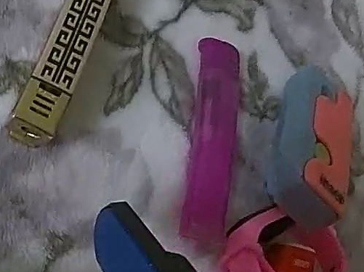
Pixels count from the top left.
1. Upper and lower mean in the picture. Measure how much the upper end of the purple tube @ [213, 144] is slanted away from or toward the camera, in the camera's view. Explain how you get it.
Ends: upper [221, 38]; lower [194, 249]
Axis, lower to upper (right, down, forward): x=0.13, y=-0.95, z=0.27
Result: 16 degrees away from the camera
